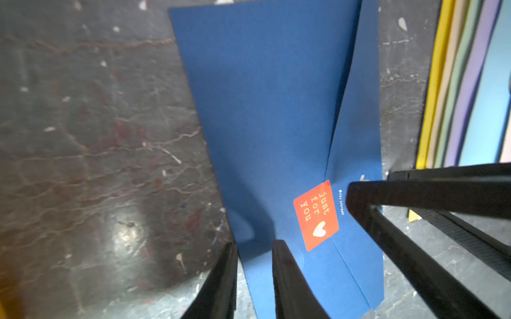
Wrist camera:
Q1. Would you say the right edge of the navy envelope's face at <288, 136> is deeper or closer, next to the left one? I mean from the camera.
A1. Deeper

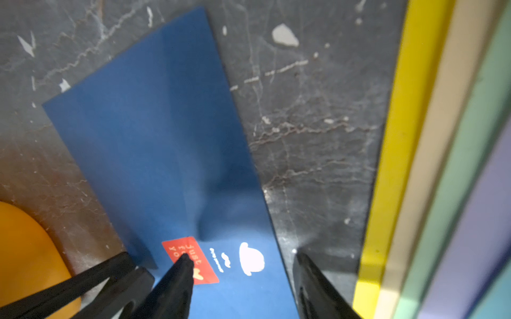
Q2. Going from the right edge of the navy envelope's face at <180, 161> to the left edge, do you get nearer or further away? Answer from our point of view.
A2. Further away

